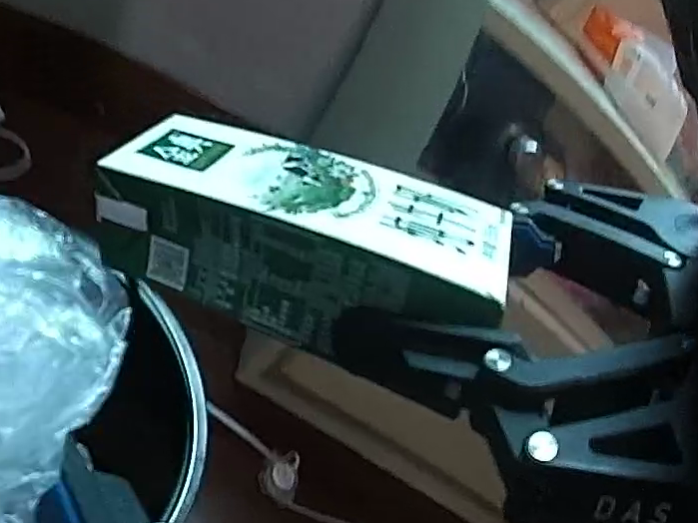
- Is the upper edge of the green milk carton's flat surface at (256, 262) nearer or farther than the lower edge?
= nearer
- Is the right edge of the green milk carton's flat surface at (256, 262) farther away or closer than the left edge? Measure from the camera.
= closer
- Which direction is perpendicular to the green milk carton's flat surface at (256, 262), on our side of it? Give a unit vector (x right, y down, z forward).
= x=-0.31, y=0.48, z=-0.82
